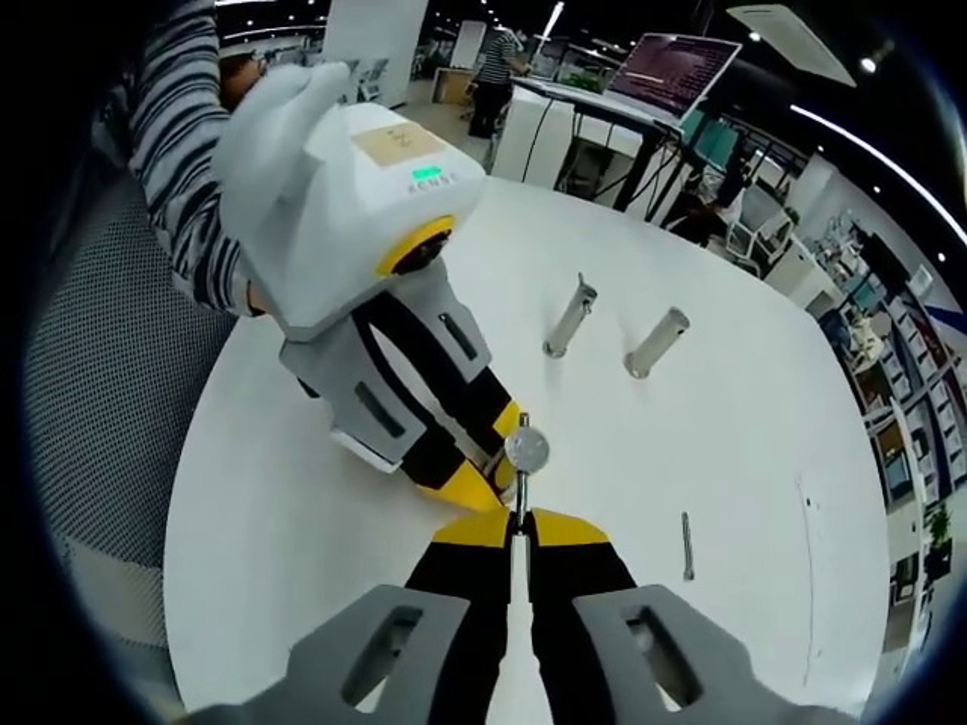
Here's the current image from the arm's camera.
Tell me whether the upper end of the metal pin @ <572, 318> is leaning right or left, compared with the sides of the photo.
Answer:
Right.
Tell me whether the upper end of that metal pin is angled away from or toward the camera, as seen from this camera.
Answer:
Toward the camera.
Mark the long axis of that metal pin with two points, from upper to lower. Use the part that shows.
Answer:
<594, 282> and <549, 355>
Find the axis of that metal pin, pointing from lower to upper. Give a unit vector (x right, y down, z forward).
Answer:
x=0.21, y=-0.57, z=-0.80
